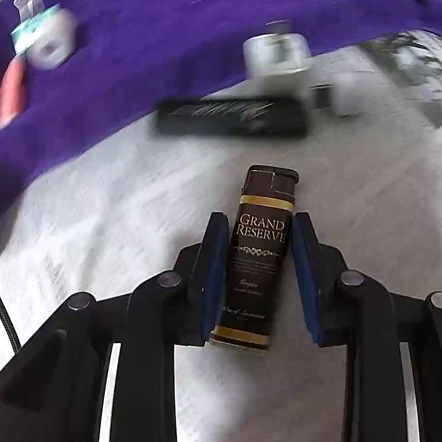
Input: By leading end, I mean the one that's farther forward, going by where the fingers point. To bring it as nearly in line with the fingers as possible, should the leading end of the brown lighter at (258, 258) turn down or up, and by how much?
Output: Turn it 44 degrees down.
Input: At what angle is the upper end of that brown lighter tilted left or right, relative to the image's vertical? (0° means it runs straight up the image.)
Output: 11 degrees right.
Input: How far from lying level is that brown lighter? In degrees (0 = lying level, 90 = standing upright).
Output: 1 degree.
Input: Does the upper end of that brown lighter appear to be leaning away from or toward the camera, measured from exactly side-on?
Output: Away.
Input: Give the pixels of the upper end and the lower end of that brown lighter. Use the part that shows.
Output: (275, 166) and (240, 349)
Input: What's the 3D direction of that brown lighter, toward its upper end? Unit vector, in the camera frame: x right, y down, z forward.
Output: [0.23, -0.94, 0.26]
